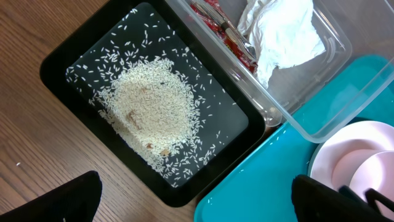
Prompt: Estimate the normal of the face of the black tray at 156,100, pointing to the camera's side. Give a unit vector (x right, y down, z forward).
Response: x=0.08, y=0.11, z=-0.99

